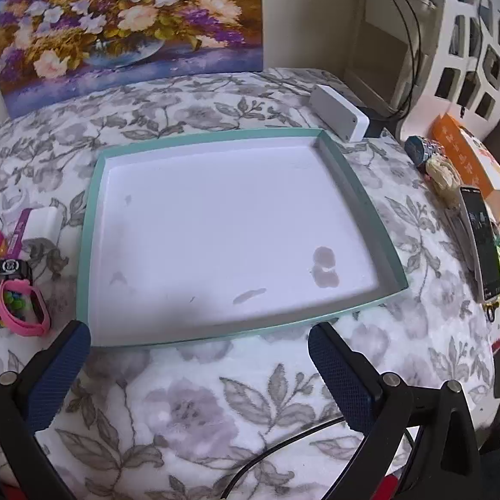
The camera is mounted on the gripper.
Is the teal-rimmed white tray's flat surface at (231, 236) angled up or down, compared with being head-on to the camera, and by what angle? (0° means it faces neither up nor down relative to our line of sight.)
32 degrees up
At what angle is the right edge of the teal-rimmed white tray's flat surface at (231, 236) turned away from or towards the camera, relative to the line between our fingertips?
4 degrees towards
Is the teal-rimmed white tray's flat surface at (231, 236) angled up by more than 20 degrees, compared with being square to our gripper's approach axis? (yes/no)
yes
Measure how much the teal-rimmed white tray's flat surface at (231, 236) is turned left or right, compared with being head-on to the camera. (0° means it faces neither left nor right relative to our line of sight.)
3 degrees right
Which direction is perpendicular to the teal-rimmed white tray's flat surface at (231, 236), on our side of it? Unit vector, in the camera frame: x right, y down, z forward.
[0.11, -0.48, -0.87]
